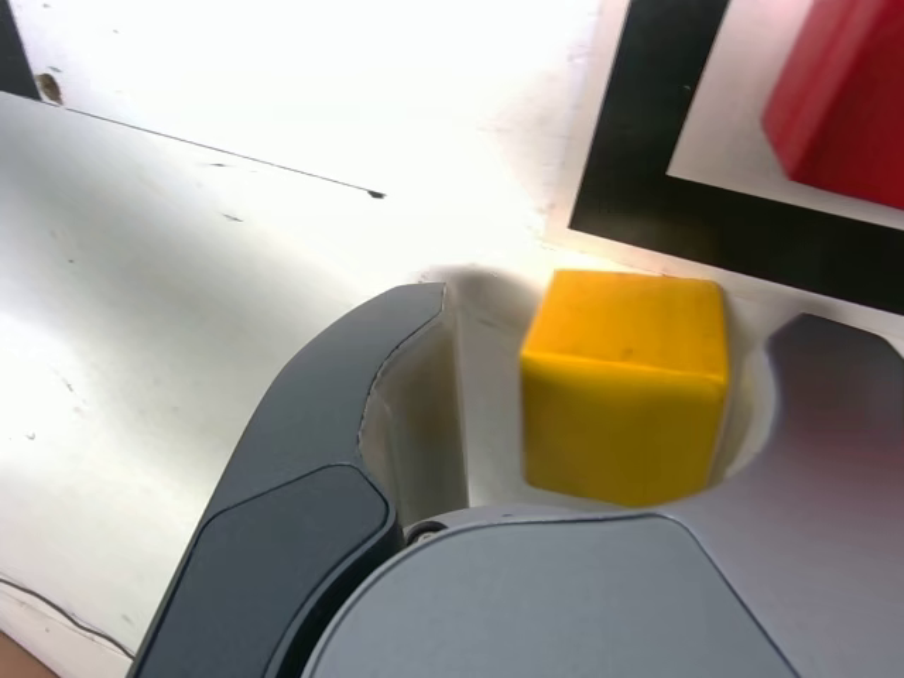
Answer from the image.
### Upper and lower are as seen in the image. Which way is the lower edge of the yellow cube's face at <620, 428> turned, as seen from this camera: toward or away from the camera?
away

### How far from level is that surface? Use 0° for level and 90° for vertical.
2 degrees

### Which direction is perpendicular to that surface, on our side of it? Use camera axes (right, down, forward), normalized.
x=-0.32, y=0.51, z=-0.80

